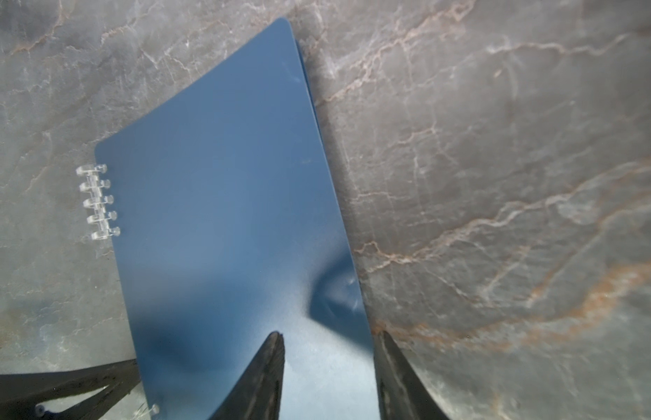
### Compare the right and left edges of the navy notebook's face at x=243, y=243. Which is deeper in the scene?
Left.

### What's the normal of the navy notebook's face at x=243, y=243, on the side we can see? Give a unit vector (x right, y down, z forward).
x=-0.34, y=0.08, z=-0.94

